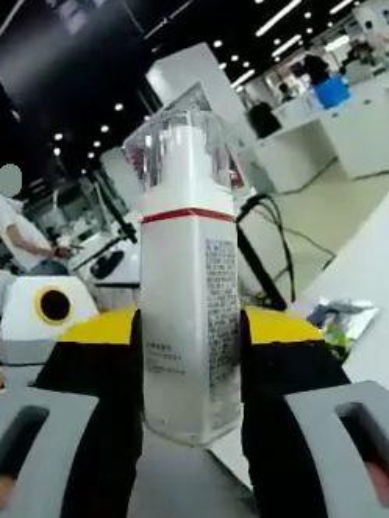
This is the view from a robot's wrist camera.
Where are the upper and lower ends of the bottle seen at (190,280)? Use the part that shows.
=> (186,111) and (194,445)
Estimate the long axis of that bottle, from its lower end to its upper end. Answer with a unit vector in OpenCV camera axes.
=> x=-0.03, y=-1.00, z=0.05
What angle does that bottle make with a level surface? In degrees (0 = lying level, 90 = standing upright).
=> 55°.
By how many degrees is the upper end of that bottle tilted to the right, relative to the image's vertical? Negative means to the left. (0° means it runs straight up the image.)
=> -1
